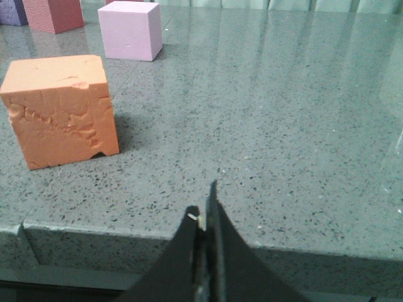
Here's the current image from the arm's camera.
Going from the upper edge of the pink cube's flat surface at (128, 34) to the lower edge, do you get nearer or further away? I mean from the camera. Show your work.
Normal (right, down, forward): x=-0.13, y=0.59, z=-0.79
Result: further away
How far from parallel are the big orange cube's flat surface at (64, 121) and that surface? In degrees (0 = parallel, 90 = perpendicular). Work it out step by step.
Normal (right, down, forward): x=0.35, y=0.54, z=-0.76
Other normal: x=-0.13, y=0.59, z=-0.79
Result: 28°
